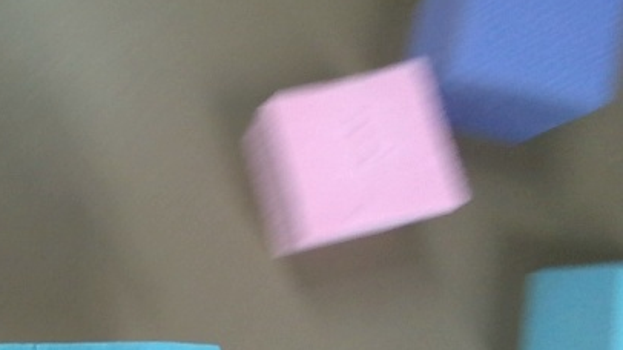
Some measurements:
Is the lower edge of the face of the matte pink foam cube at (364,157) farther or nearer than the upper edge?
Nearer.
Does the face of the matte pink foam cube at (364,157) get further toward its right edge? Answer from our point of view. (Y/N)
Y
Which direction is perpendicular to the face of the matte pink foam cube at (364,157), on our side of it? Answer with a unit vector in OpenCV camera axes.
[0.22, -0.20, -0.96]
